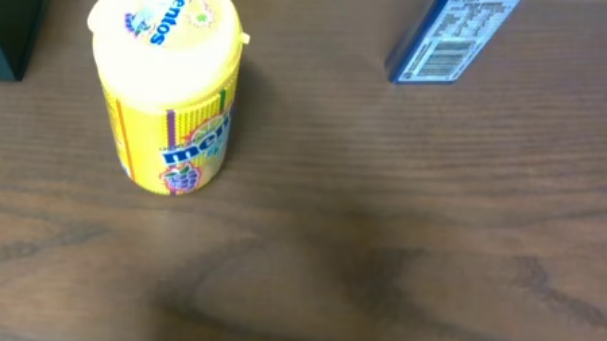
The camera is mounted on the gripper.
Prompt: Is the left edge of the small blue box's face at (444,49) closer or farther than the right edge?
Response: closer

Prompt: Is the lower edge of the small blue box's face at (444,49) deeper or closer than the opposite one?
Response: deeper

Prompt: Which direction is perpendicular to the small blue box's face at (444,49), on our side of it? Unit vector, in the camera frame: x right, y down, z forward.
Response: [0.12, 0.87, -0.48]

